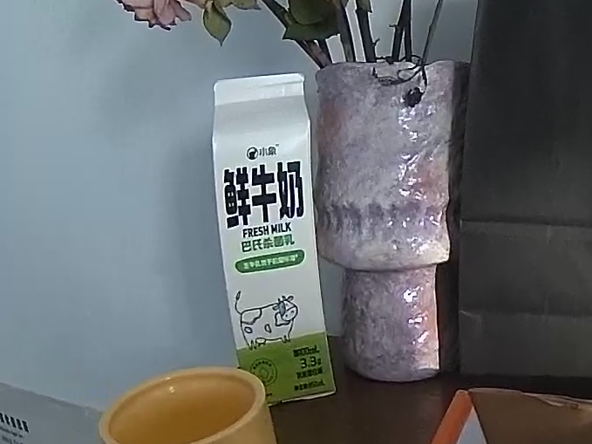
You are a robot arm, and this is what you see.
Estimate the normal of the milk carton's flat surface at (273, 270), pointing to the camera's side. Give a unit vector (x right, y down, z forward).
(0.10, 0.14, -0.99)
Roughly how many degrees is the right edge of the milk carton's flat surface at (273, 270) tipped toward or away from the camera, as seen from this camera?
away by 4°
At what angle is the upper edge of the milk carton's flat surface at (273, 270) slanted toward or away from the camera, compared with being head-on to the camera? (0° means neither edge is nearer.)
toward by 12°
